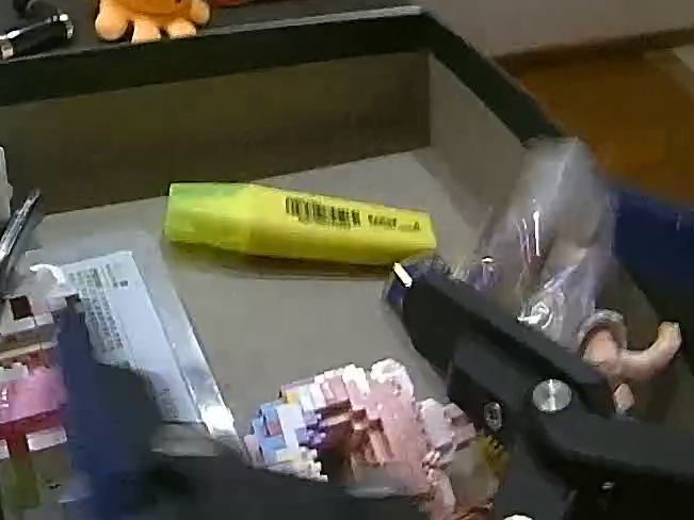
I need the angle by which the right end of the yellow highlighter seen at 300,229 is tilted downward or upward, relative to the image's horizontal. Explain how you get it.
Ends: right 436,245; left 163,212
Result: Downward by 7 degrees.
